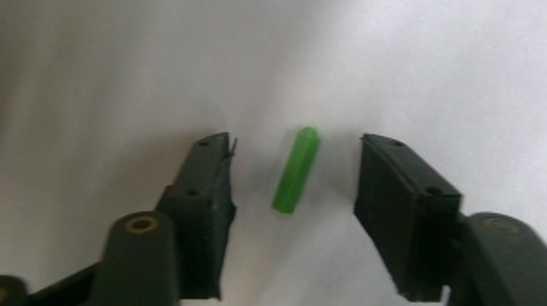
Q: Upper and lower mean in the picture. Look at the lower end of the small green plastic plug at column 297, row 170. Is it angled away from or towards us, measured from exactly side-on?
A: away
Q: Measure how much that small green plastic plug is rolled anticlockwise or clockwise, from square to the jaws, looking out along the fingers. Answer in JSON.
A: {"direction": "clockwise", "degrees": 19}
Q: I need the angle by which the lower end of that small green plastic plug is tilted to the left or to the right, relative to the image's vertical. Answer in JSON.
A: {"direction": "left", "degrees": 20}
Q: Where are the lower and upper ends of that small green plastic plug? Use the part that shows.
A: column 281, row 213 and column 312, row 127
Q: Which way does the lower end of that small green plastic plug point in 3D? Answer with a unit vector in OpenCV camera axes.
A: x=-0.33, y=0.93, z=0.15
